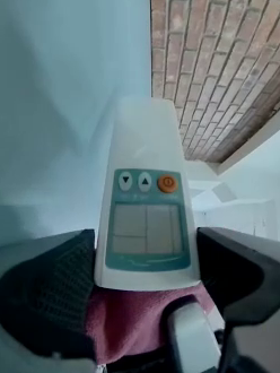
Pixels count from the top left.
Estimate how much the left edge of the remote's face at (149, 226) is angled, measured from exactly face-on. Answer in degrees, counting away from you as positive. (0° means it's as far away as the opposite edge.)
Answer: -4
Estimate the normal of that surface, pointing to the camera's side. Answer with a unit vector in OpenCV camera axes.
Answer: (0.02, -0.30, -0.95)
